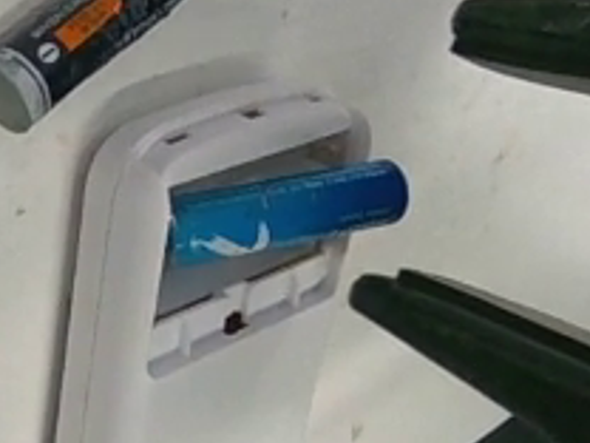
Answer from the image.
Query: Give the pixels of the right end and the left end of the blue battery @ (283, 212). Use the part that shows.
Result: (407, 186) and (164, 236)
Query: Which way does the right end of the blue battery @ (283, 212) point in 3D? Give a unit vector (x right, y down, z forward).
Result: [0.79, -0.16, 0.60]
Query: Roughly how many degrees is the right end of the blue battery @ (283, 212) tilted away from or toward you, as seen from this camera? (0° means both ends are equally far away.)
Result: away by 37 degrees
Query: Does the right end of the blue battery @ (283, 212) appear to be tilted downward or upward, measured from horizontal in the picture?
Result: up
